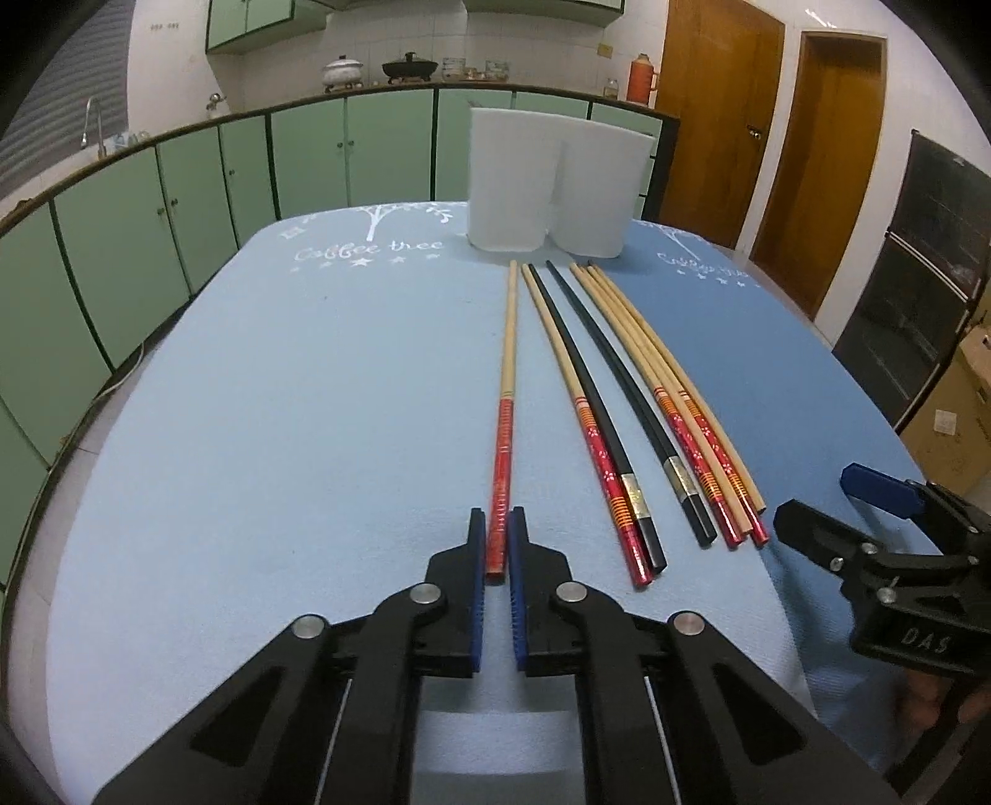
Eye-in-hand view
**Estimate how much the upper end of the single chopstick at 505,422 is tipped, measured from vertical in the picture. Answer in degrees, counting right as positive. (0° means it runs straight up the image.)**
4

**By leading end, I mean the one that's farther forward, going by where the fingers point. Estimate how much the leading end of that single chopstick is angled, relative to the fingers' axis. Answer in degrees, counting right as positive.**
5

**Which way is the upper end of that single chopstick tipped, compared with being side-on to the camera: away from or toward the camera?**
Away from the camera

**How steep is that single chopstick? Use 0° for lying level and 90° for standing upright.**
0 deg

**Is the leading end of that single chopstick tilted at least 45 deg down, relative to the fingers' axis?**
No

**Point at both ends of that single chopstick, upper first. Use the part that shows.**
514,261 and 494,583

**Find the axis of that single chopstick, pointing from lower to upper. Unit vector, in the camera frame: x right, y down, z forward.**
[0.06, -0.69, 0.72]

